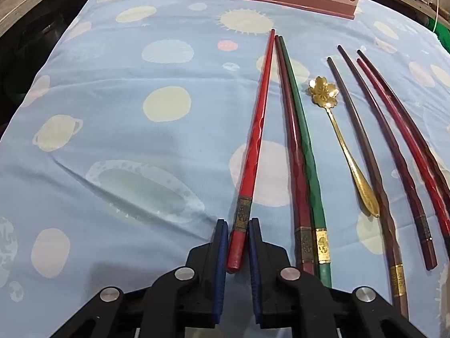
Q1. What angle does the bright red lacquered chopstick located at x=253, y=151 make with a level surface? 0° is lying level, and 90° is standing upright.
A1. 1 deg

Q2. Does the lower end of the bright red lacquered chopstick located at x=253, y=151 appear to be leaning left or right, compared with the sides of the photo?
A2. left

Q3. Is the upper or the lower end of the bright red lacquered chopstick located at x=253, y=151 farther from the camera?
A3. upper

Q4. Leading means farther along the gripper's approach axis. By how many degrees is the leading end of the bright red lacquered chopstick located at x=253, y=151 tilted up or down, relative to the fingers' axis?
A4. 41 deg up

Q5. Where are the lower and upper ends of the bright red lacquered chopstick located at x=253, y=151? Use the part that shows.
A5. x=231, y=273 and x=272, y=29

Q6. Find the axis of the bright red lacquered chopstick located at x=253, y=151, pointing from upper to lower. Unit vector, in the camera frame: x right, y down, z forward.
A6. x=-0.20, y=0.83, z=-0.52

